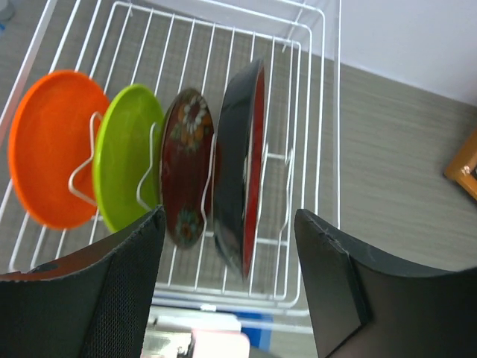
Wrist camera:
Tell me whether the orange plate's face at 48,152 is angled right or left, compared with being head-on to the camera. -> Right
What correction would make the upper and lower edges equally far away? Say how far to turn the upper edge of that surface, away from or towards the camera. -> Turn it 2 degrees away from the camera
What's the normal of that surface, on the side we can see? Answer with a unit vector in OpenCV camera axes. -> x=0.98, y=0.06, z=-0.18
